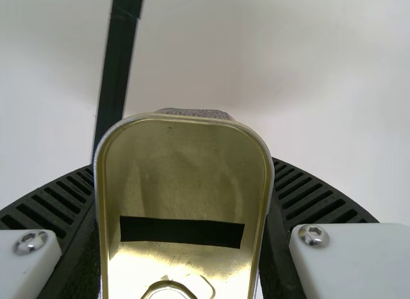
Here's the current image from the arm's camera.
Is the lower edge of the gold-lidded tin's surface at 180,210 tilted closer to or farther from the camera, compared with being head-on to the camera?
Farther from the camera

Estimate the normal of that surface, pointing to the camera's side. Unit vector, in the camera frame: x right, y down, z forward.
[0.03, 0.18, -0.98]

